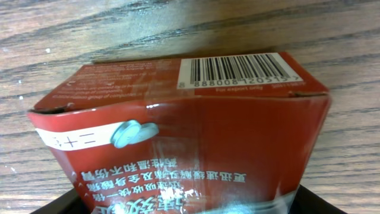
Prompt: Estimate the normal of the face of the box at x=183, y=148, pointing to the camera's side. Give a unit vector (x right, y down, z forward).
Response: x=-0.03, y=0.48, z=-0.88

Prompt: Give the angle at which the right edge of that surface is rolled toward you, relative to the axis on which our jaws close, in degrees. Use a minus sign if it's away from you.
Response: 2

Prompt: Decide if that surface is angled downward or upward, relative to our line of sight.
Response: Down

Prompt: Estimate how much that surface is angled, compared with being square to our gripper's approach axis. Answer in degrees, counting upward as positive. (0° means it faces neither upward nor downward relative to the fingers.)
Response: -4

